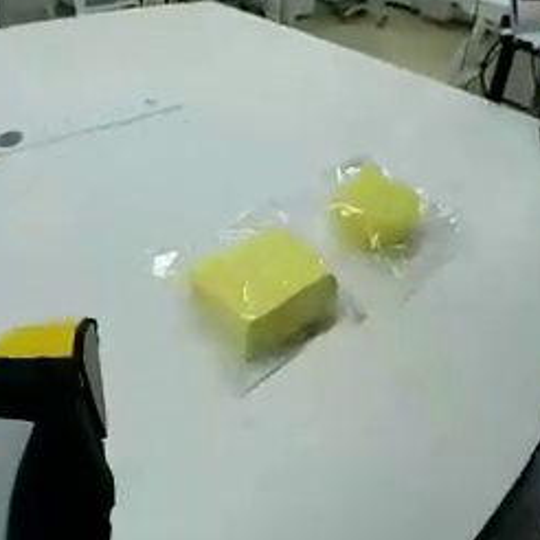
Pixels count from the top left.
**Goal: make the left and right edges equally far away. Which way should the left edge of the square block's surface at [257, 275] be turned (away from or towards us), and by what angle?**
Turn it away from us by 1 degree

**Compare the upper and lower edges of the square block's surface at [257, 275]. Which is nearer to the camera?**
Lower

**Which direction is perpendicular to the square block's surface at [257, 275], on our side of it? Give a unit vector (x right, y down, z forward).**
x=0.02, y=-0.73, z=-0.68

